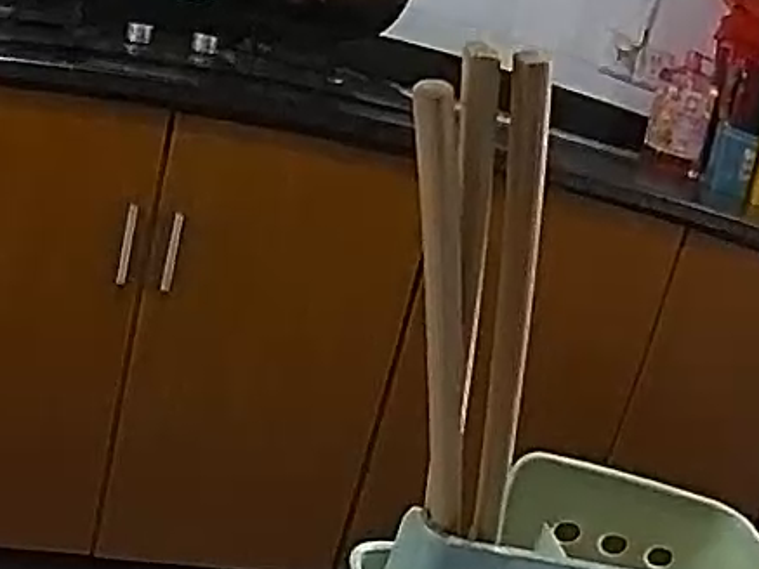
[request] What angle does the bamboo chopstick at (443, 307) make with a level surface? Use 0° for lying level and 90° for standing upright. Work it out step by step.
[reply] Ends: lower (443, 533); upper (432, 82)
Axis, upper to lower (right, down, forward): [0.05, 0.83, 0.55]
Up: [0.27, -0.94, -0.22]
Result: 63 degrees.
